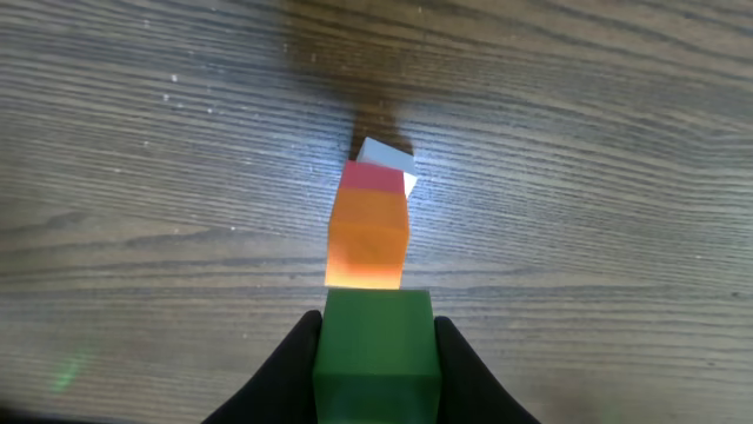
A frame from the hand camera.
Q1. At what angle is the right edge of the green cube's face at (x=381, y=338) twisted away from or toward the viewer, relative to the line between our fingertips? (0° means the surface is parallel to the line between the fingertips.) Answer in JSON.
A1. {"direction": "away", "degrees": 1}

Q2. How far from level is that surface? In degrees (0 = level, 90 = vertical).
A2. 83°

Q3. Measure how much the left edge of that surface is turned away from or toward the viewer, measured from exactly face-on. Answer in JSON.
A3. {"direction": "toward", "degrees": 3}

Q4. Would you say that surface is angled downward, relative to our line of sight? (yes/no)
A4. no

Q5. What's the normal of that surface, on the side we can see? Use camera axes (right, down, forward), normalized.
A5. x=0.03, y=-0.81, z=-0.59

